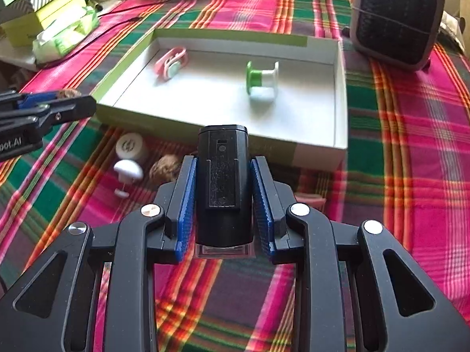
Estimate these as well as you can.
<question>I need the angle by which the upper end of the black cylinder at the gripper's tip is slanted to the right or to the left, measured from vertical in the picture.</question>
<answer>To the right by 2°.</answer>
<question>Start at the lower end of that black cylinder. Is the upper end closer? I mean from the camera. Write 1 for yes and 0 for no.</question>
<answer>0</answer>
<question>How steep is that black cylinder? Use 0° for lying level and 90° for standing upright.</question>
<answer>12°.</answer>
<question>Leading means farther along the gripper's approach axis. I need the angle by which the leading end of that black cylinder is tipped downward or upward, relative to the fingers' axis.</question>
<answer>Upward by 43°.</answer>
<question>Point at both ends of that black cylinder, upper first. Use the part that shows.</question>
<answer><225, 124> and <221, 247></answer>
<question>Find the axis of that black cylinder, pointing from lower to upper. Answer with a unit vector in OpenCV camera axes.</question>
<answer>[0.01, -0.97, 0.26]</answer>
